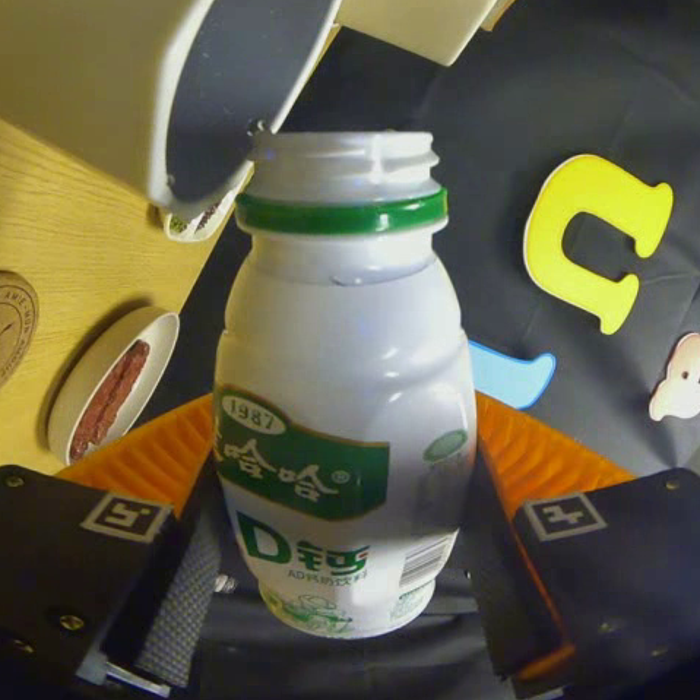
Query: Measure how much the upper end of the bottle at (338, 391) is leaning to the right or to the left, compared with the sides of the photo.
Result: 2° right
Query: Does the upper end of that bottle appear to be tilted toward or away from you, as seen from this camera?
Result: Toward
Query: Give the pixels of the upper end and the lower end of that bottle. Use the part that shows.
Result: (347, 131) and (332, 638)
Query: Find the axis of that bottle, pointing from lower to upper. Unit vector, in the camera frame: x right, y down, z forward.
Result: (0.03, -0.93, -0.36)
